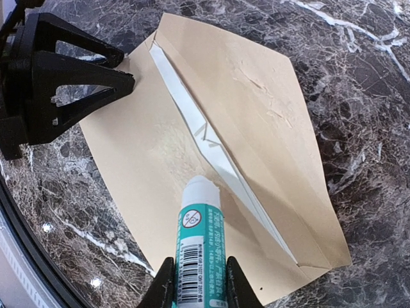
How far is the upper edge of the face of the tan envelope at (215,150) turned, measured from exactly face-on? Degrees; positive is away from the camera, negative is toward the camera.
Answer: 5
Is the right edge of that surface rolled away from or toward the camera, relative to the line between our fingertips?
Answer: toward
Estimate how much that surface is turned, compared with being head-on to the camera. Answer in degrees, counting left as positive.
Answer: 16
